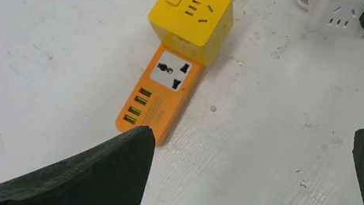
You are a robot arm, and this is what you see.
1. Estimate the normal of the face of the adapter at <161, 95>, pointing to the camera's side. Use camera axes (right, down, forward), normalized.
[-0.14, -0.15, -0.98]
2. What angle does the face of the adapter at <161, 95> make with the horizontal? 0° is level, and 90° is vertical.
2 deg
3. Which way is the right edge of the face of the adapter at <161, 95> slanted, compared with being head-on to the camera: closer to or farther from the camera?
Closer
